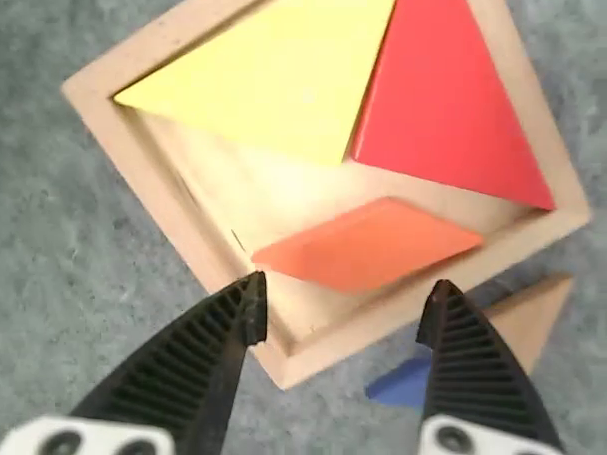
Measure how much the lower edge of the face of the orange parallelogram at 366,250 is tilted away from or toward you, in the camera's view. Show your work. Normal (right, down, forward): x=0.07, y=0.31, z=-0.95
Result: away by 21 degrees
